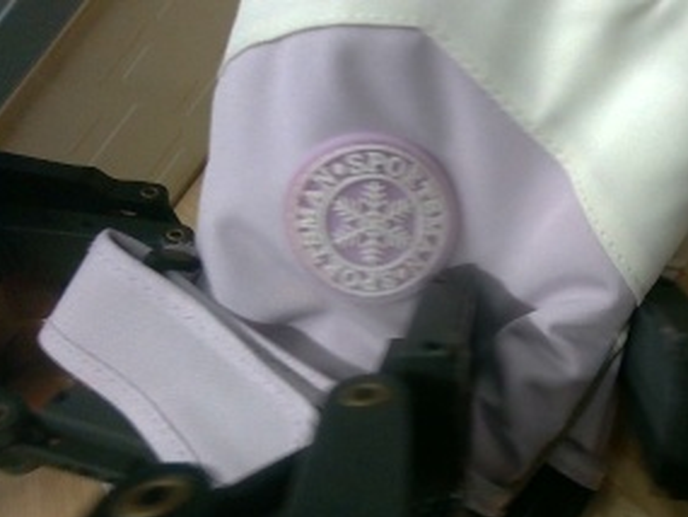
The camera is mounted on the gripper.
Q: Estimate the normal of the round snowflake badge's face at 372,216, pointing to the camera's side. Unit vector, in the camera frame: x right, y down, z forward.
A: (-0.16, 0.23, -0.96)
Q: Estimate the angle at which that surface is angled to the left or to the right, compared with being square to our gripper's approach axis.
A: Right by 6 degrees
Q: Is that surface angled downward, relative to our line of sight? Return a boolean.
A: True
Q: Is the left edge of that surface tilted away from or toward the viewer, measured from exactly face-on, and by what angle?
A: Away by 6 degrees
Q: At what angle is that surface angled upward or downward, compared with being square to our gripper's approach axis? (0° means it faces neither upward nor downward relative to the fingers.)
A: Up by 2 degrees
